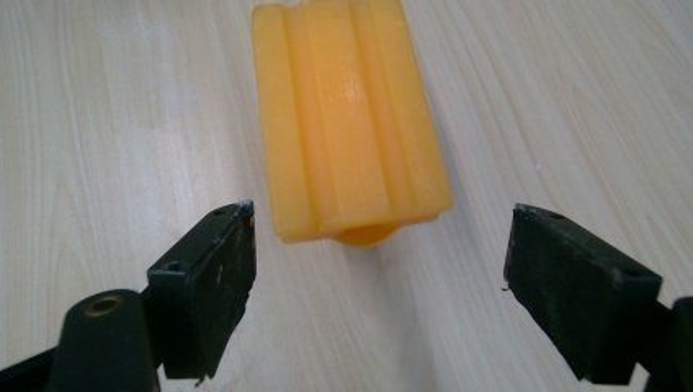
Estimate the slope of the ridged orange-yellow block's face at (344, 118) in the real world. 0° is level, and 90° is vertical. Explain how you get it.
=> Normal (right, down, forward): (0.04, -0.27, -0.96)
Up: (0.04, -0.27, -0.96)
Result: 0 degrees
